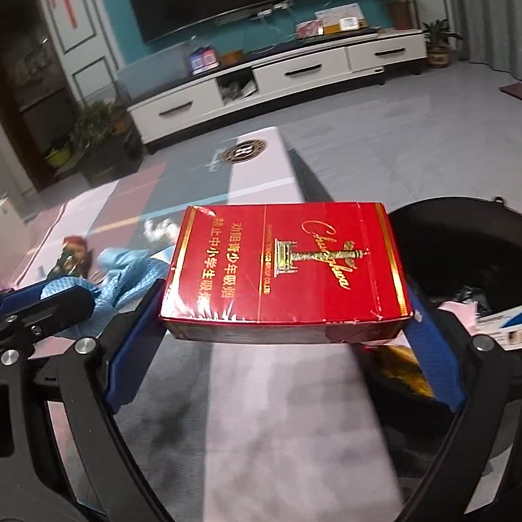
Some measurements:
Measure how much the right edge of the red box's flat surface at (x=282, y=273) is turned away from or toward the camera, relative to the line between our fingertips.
Toward the camera by 3 degrees
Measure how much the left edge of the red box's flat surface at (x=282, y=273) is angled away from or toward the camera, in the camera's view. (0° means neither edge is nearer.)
Away from the camera by 4 degrees
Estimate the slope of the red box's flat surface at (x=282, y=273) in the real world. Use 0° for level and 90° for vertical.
15 degrees
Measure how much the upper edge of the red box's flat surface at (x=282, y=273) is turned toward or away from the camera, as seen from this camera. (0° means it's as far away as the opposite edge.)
Away from the camera by 30 degrees
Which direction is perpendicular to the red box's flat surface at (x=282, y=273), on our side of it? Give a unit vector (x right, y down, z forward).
[-0.12, -0.54, -0.84]
